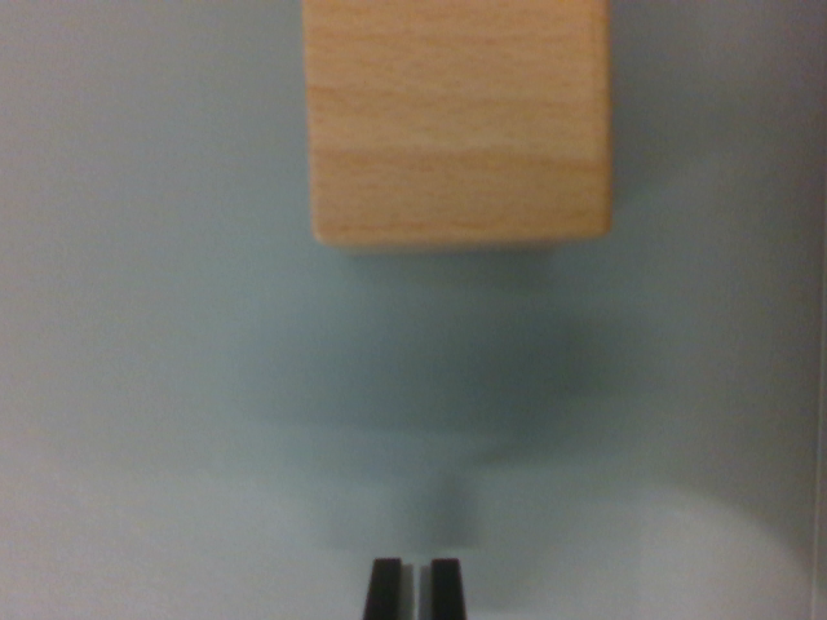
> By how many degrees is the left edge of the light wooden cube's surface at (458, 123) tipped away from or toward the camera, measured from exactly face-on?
3° toward the camera.
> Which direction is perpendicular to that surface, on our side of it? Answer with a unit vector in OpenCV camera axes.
x=0.00, y=0.06, z=-1.00
